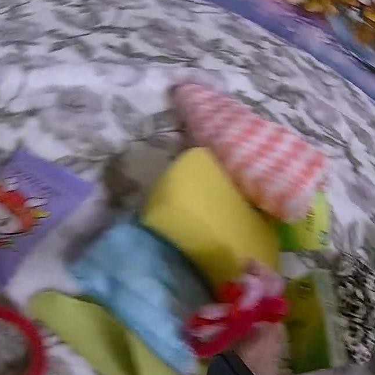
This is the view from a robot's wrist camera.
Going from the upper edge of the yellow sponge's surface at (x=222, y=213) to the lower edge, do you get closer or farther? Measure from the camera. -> Closer
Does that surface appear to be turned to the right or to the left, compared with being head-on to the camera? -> To the right
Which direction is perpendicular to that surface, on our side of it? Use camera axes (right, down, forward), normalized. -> [0.65, -0.51, -0.56]
